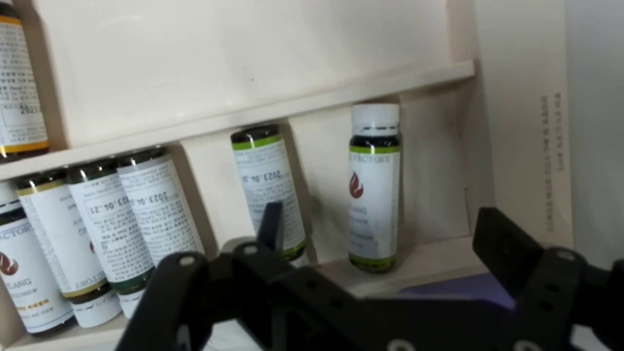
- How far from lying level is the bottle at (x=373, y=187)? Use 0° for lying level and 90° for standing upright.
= 0°.
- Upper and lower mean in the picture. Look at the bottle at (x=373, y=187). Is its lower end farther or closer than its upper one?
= Farther.
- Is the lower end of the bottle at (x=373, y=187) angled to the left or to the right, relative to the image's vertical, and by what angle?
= 0°.
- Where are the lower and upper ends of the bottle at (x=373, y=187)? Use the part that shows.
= (x=374, y=272) and (x=373, y=103)
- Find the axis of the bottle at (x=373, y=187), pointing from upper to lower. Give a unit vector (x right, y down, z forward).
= x=0.04, y=0.97, z=0.22
